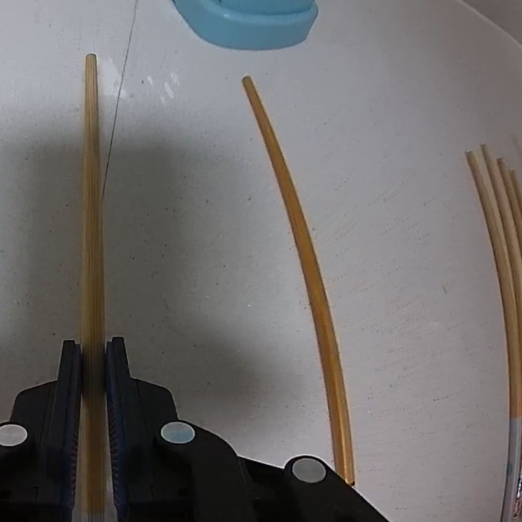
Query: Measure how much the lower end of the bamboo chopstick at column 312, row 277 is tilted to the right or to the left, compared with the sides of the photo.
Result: to the right by 14°
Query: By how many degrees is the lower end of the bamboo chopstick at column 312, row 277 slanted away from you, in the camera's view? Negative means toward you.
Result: -8
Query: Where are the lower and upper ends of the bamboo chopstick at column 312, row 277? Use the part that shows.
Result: column 345, row 486 and column 244, row 77
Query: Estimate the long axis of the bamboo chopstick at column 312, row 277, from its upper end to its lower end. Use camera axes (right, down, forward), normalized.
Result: [0.25, 0.95, -0.17]
